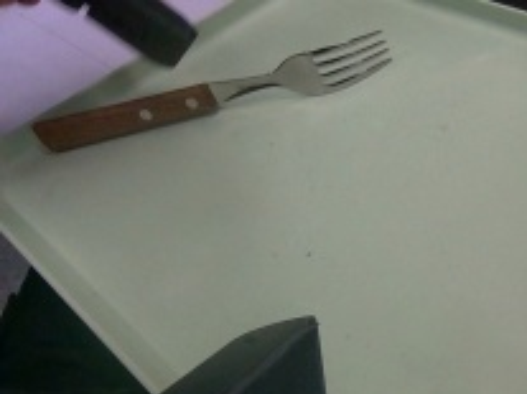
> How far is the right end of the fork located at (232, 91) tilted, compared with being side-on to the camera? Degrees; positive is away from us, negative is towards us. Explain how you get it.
Ends: right (389, 52); left (39, 138)
Axis, left to right (right, down, forward): (0.92, -0.32, -0.22)
Result: -13
